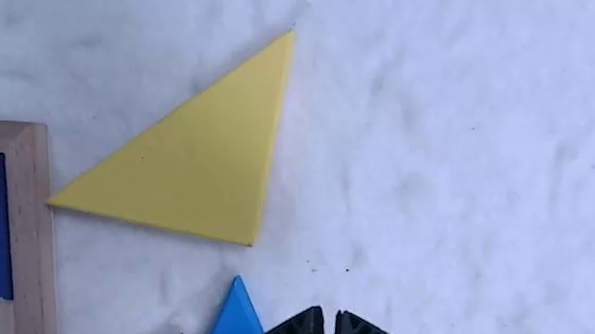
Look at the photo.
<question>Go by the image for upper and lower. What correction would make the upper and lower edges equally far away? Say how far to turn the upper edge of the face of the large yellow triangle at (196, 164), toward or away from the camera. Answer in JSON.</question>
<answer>{"turn": "away", "degrees": 1}</answer>
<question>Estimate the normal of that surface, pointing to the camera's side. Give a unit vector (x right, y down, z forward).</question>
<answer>[-0.05, 0.01, -1.00]</answer>
